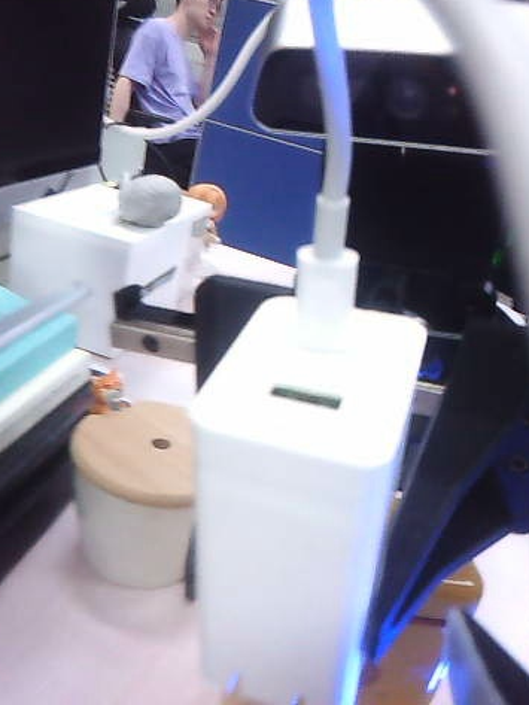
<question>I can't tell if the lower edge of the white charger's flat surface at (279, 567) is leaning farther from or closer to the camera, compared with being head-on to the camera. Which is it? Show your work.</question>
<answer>Normal (right, down, forward): [-0.30, 0.53, -0.80]
Result: Farther</answer>
